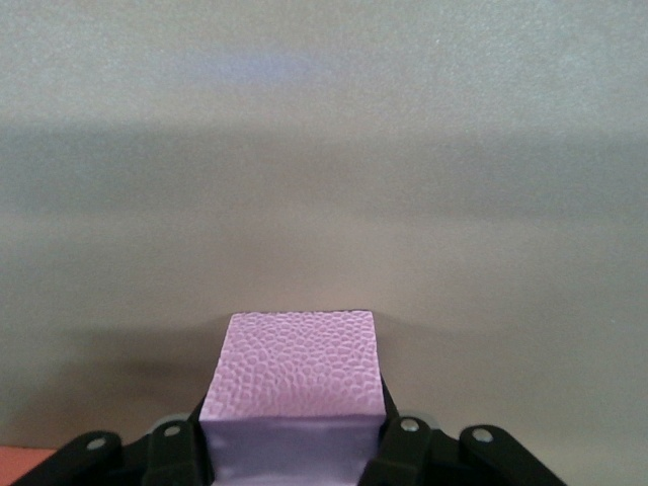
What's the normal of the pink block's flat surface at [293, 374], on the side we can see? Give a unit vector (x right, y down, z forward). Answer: [0.00, -0.91, -0.41]
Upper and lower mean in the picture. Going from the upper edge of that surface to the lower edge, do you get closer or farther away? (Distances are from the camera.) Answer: Closer
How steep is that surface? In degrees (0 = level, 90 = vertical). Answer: 86 degrees
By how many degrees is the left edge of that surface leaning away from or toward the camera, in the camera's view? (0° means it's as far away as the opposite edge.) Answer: 3 degrees away from the camera
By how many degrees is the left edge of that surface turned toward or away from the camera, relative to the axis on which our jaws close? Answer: 1 degree toward the camera
